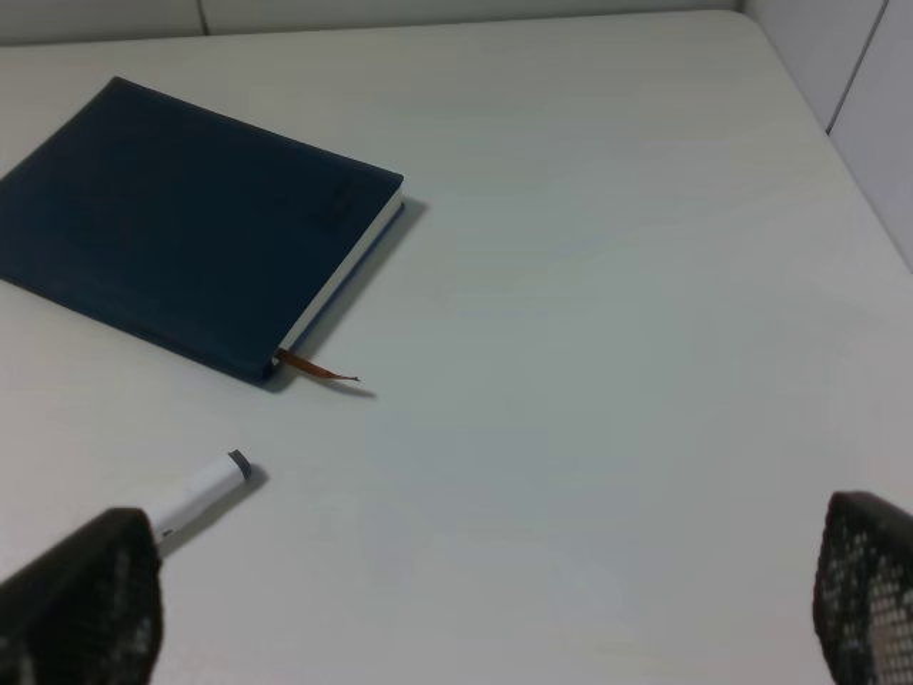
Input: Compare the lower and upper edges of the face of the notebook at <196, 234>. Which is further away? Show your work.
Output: Normal (right, down, forward): [0.02, -0.61, -0.79]
Result: upper
